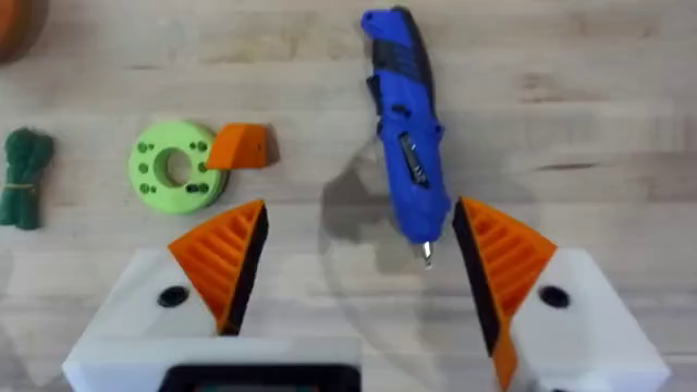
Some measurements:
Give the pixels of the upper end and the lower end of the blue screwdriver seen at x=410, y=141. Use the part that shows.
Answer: x=392, y=5 and x=427, y=268
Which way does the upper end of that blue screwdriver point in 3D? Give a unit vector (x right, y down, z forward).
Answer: (-0.13, -0.99, -0.01)
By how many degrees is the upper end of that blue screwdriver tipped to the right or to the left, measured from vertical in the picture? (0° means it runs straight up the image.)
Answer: to the left by 8°
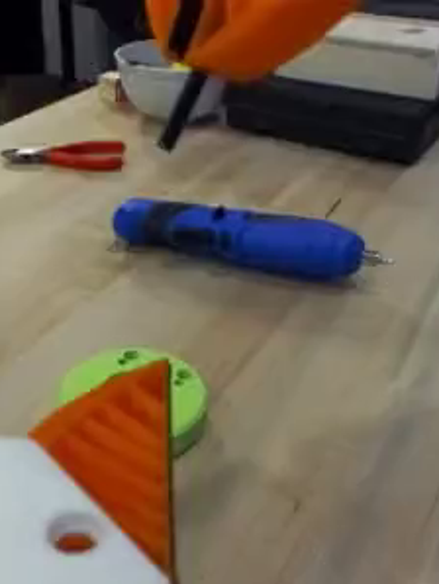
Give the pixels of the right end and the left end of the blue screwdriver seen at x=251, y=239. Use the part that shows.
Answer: x=392, y=263 and x=114, y=216
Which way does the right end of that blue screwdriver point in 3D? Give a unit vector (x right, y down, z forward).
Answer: (0.95, 0.19, -0.26)
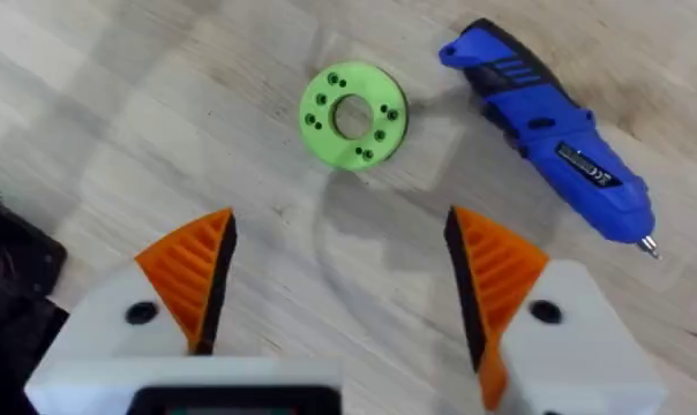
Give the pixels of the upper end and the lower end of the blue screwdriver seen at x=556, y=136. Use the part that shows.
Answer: x=470, y=24 and x=652, y=260
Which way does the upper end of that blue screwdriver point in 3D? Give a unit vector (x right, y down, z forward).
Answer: (-0.61, -0.79, -0.02)
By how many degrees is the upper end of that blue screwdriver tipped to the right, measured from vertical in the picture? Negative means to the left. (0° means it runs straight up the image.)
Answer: -38
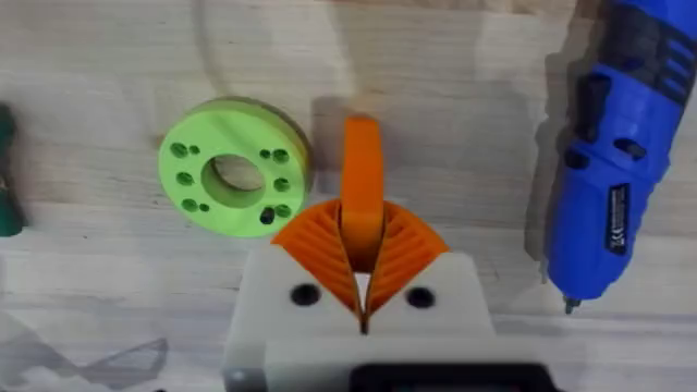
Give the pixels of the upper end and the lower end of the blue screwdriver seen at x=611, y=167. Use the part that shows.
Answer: x=665, y=0 and x=565, y=312
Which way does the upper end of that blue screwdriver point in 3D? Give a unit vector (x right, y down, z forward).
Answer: (-0.05, -0.86, -0.51)
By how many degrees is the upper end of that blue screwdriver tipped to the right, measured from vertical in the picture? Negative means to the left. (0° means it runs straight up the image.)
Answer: 18
